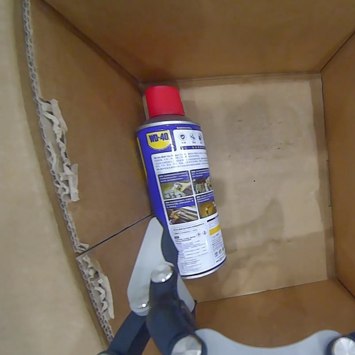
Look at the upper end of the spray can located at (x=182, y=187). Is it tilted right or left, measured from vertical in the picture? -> Left.
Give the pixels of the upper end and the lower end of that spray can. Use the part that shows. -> (x=155, y=86) and (x=207, y=275)
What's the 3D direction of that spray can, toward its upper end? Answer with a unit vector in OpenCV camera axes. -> (-0.23, -0.97, 0.01)
